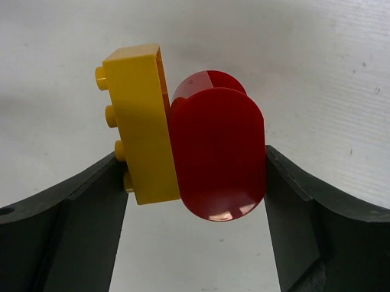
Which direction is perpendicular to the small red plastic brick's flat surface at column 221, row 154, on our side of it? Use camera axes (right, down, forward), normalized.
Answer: x=0.03, y=0.38, z=-0.92
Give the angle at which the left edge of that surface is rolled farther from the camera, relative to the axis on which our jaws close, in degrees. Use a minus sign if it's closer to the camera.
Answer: -4
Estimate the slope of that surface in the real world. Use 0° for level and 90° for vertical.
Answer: 21 degrees
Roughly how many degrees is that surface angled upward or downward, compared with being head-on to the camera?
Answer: down by 24 degrees
